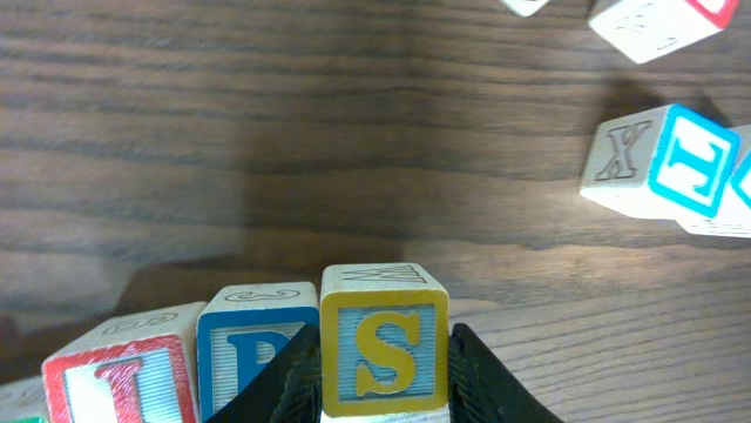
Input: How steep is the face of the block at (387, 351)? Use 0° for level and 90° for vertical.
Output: 10 degrees.
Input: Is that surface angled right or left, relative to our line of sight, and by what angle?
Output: Right by 7 degrees.
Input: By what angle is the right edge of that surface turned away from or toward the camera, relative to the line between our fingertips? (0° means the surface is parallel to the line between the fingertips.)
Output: Away from the camera by 5 degrees.
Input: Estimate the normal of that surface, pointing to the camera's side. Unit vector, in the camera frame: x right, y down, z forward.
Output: [0.09, -0.12, -0.99]
